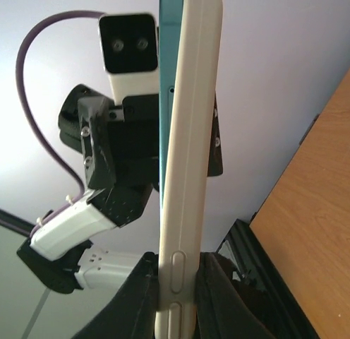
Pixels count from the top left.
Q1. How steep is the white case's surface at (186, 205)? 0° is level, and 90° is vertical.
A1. 89°

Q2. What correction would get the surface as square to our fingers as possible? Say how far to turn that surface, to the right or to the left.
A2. turn it to the left by 7°

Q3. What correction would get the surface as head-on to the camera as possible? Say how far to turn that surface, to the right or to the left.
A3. turn it to the left by 8°

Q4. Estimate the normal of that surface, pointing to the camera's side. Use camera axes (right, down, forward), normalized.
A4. x=0.09, y=0.03, z=-1.00

